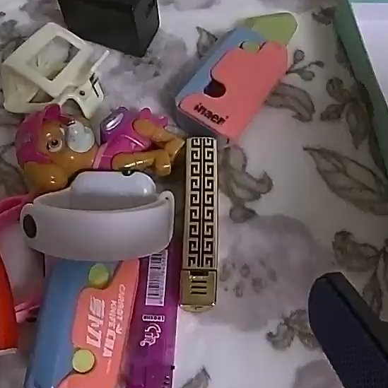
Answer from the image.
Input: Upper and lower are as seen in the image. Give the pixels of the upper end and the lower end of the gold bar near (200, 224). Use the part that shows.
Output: (201, 136) and (197, 311)
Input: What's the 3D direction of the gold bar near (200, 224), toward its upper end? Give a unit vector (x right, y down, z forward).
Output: [0.01, -0.95, 0.32]
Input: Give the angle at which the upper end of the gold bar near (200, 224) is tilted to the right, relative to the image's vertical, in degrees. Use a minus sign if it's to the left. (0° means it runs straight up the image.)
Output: 1
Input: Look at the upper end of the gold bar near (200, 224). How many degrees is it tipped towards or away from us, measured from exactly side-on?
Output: 16 degrees away from us
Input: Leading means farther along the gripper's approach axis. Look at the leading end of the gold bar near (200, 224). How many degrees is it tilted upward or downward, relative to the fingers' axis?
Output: 51 degrees upward
